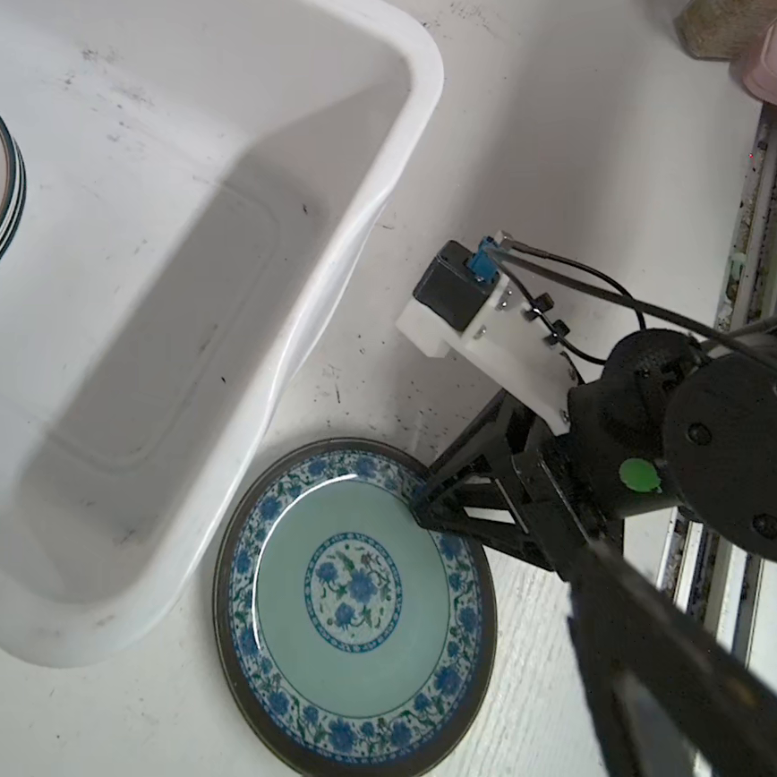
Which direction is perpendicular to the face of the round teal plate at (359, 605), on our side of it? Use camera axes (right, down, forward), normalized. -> [0.22, -0.24, -0.94]
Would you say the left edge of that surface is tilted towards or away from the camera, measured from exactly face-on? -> towards the camera
